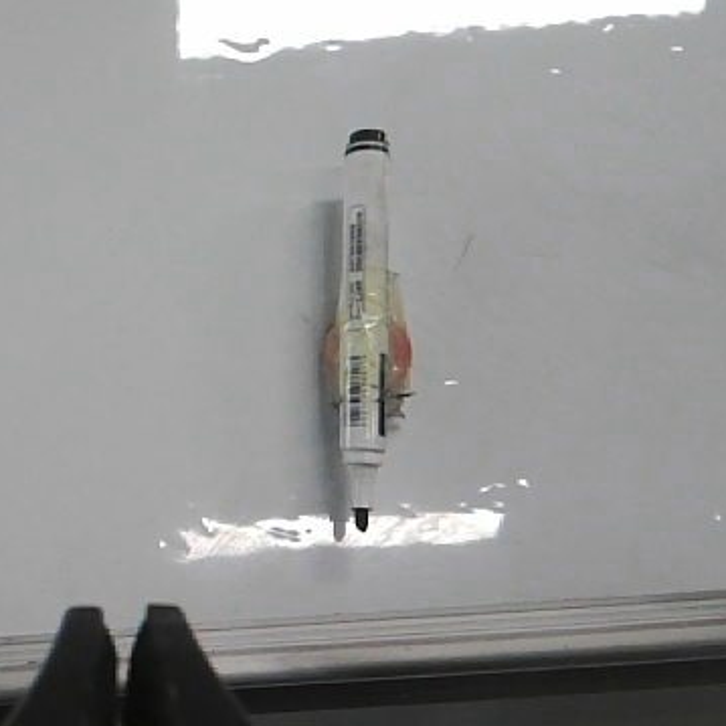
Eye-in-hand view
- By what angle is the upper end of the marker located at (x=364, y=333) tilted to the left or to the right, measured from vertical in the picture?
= 0°
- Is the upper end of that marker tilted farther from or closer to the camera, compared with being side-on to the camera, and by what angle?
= 13° farther from the camera
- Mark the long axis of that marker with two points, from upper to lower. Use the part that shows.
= (x=365, y=131) and (x=363, y=530)
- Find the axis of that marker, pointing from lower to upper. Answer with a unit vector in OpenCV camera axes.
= (0.00, -0.98, 0.19)
